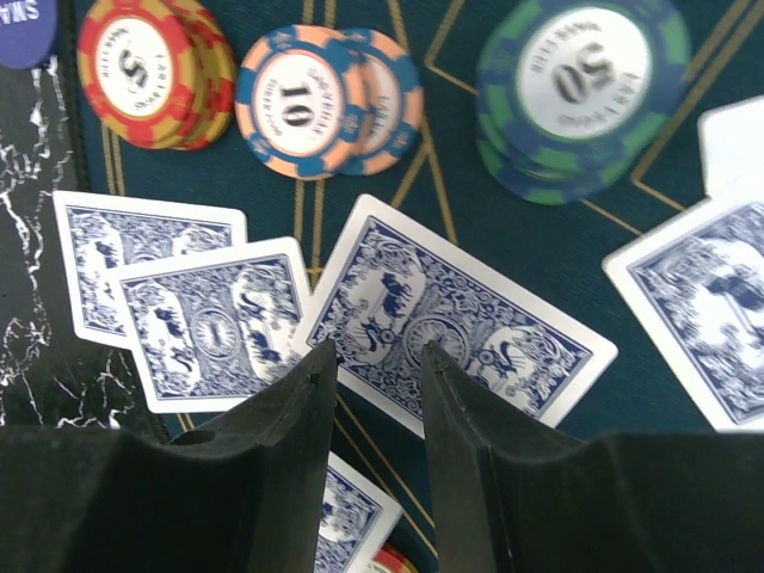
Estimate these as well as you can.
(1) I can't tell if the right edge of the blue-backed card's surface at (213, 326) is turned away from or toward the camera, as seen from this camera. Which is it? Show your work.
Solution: Normal (right, down, forward): [-0.31, 0.26, -0.91]
Result: Toward
